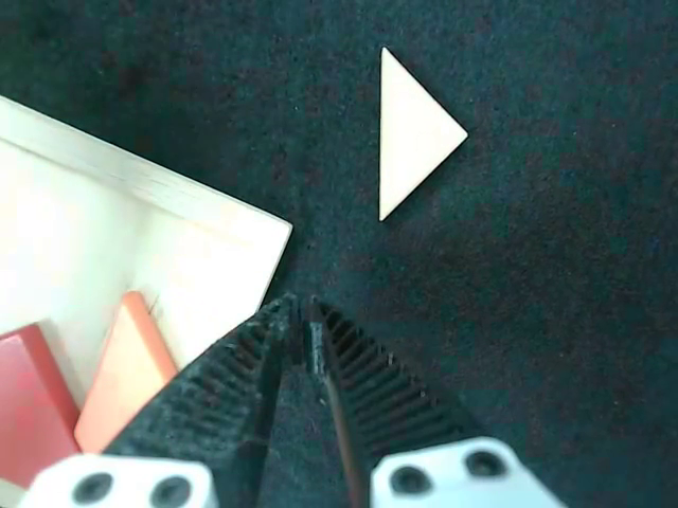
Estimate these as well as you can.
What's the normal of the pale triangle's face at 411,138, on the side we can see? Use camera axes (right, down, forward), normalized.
(-0.01, 0.15, -0.99)

